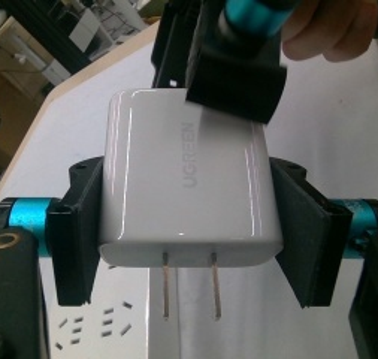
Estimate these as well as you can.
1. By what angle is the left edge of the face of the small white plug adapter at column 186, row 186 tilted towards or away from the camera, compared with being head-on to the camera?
3 degrees towards the camera
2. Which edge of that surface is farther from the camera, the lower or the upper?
the upper edge
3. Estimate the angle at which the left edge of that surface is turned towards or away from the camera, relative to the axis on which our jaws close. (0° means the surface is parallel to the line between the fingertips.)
2 degrees away from the camera
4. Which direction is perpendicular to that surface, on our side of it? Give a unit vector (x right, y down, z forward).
[0.05, -0.45, -0.89]
